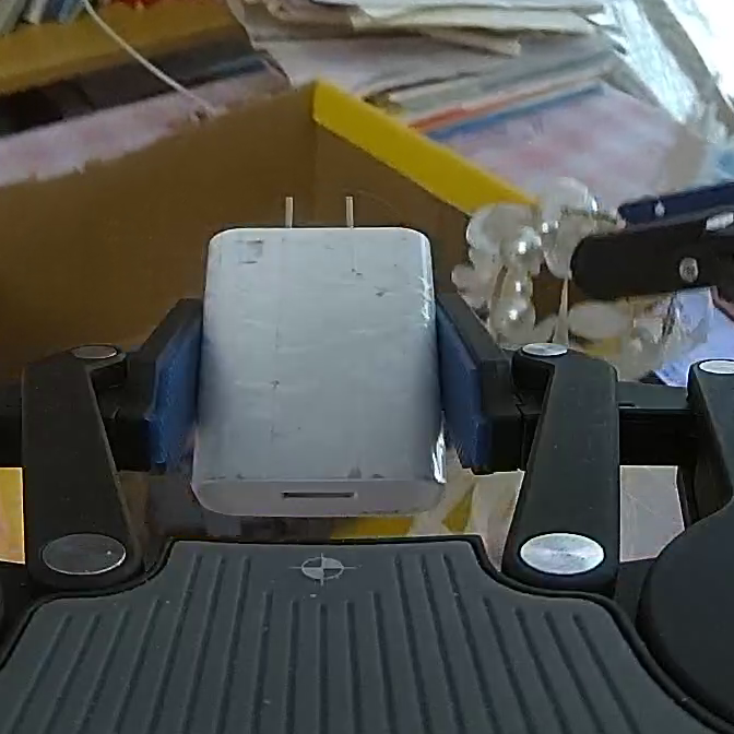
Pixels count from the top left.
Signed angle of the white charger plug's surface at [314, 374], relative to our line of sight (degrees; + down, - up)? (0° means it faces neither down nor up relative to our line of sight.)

-20

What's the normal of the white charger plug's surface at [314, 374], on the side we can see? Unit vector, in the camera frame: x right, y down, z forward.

[0.03, -0.35, -0.94]

